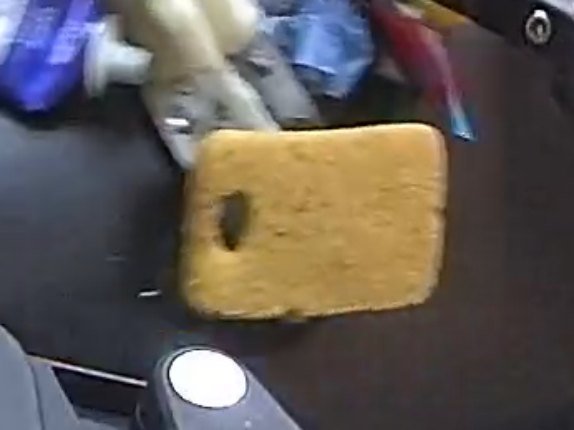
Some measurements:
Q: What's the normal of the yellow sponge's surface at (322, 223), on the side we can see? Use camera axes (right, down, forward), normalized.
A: [0.37, 0.01, -0.93]
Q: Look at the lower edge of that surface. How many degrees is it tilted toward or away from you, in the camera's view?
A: away by 1 deg
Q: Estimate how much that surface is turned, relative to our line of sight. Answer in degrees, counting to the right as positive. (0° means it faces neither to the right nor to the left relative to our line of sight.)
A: 24
